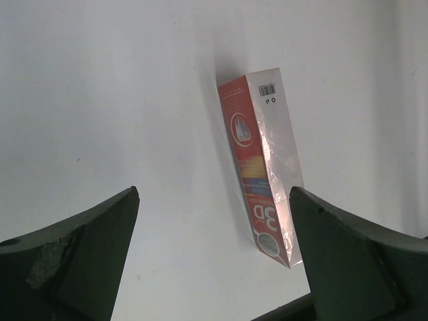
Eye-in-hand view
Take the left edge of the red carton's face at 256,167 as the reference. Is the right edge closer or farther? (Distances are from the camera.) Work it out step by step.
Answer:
Normal (right, down, forward): x=-0.84, y=0.30, z=-0.45
Result: Closer
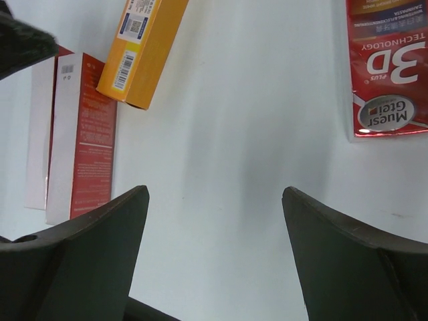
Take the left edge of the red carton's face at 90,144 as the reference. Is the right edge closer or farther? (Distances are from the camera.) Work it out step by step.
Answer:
Normal (right, down, forward): x=0.91, y=0.03, z=-0.42
Result: Farther
